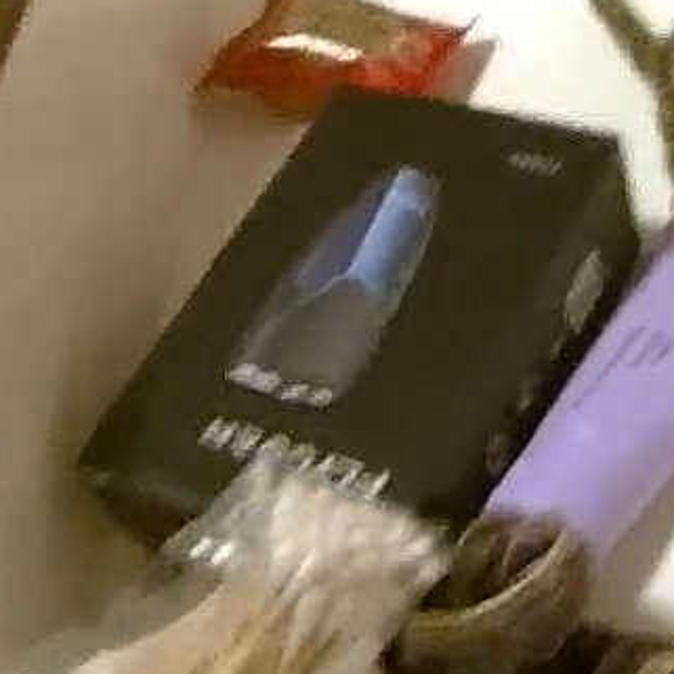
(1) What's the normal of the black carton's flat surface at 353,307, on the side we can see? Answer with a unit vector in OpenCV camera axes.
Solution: x=-0.23, y=-0.61, z=-0.76
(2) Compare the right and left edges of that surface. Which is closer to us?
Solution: right
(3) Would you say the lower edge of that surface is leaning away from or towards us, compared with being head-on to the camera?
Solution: towards
